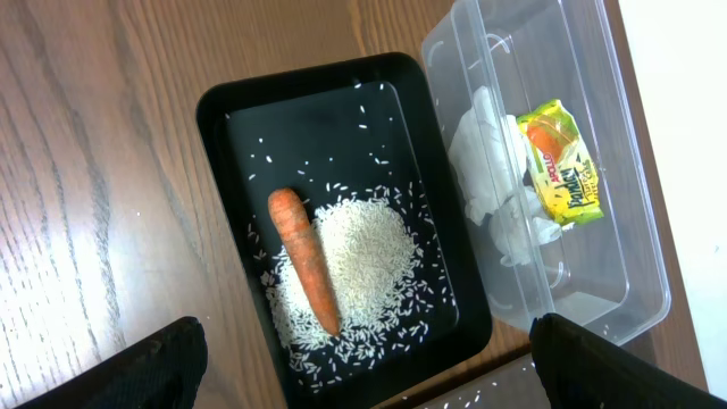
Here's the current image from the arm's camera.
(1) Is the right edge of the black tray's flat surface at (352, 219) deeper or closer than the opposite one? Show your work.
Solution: Normal (right, down, forward): x=0.30, y=-0.03, z=-0.95
Result: Deeper
